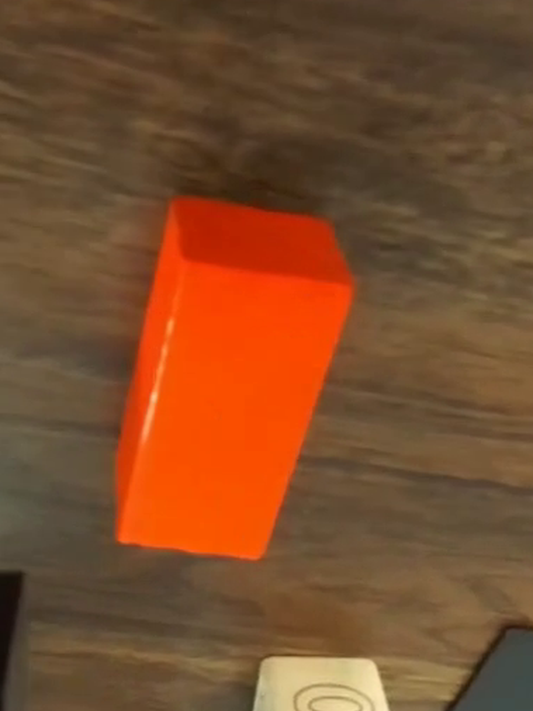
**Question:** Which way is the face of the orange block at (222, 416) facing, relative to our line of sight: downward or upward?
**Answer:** down

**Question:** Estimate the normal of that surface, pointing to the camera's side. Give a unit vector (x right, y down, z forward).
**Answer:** [0.12, 0.49, -0.87]

